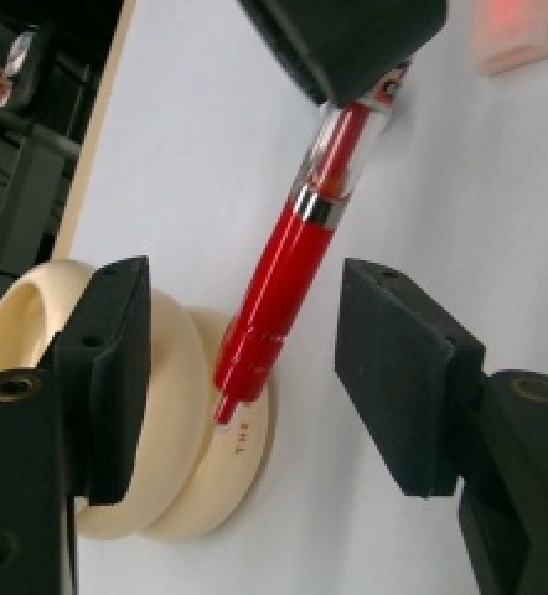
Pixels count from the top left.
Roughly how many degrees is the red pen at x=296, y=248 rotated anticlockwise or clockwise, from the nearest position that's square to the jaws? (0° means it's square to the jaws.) 22° clockwise.
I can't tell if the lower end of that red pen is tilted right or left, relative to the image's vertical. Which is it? Left.
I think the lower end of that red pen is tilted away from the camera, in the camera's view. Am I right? Yes.
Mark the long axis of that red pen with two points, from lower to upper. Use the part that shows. x=216, y=423 and x=384, y=54
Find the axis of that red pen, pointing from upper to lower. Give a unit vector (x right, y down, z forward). [-0.40, 0.89, 0.23]
